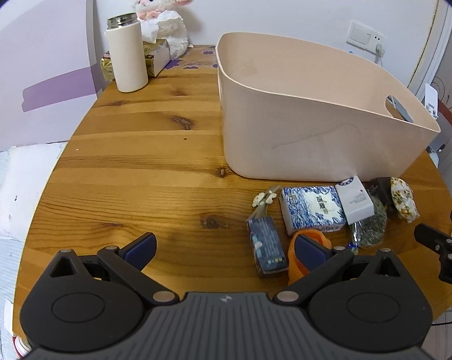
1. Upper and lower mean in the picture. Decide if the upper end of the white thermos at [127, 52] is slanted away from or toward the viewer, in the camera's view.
toward the viewer
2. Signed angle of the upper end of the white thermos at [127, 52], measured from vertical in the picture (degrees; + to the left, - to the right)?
6
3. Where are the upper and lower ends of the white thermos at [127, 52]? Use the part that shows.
[124, 13] and [132, 92]
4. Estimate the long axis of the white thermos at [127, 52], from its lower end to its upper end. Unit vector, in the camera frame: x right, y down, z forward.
[0.11, -0.62, -0.78]
